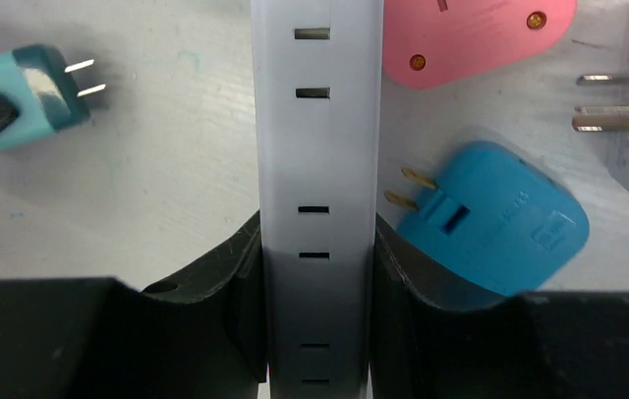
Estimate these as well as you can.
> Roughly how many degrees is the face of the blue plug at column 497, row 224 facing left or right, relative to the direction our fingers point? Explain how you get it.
Normal (right, down, forward): [-0.37, 0.33, -0.87]
Fingers: [0.01, -0.82, 0.58]
Result: left by 24 degrees
